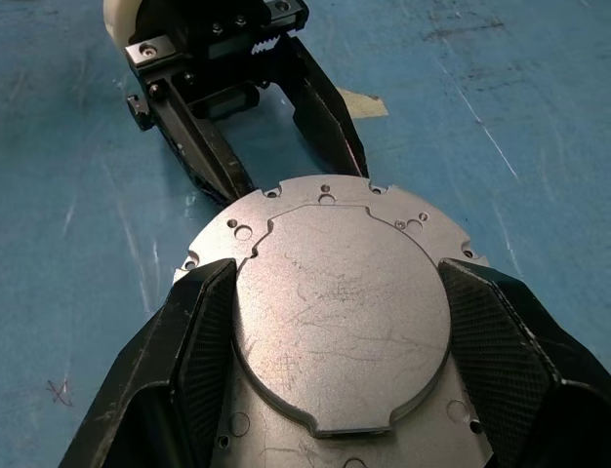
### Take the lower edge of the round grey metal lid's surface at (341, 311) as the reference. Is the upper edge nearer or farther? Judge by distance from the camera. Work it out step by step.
Normal (right, down, forward): x=0.03, y=-0.61, z=-0.79
Result: Farther

